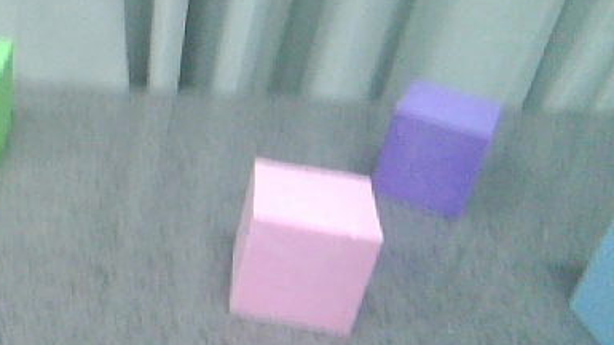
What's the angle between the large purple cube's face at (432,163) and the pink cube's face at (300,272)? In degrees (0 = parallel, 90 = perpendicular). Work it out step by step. Normal (right, down, forward): [-0.30, 0.37, -0.88]
Other normal: [0.01, 0.46, -0.89]
Result: 18 deg
